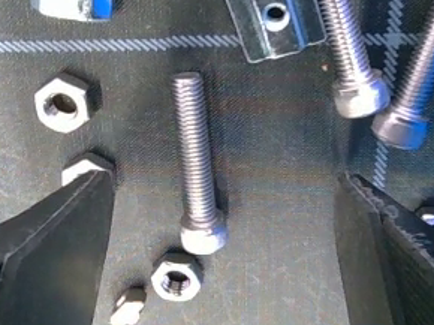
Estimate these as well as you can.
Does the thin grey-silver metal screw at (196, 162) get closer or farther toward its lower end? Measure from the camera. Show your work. Ends: lower (205, 254); upper (187, 72)
Axis, upper to lower (right, down, forward): (0.08, 0.89, 0.45)
Result: farther
